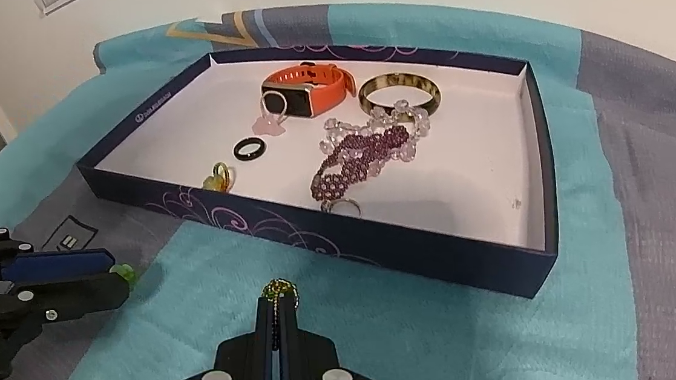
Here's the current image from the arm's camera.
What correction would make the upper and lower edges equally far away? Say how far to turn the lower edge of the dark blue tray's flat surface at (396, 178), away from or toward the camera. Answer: Turn it away from the camera by 48 degrees.
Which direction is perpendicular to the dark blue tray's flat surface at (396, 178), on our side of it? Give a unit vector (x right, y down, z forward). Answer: [-0.11, -0.72, -0.69]
